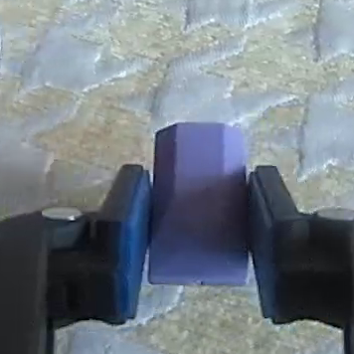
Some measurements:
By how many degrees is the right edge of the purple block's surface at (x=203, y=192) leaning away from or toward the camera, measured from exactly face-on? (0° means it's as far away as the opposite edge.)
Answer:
1 degree away
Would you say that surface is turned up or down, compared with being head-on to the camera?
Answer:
up
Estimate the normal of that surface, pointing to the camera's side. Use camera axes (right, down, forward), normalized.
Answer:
x=-0.01, y=-0.48, z=-0.88
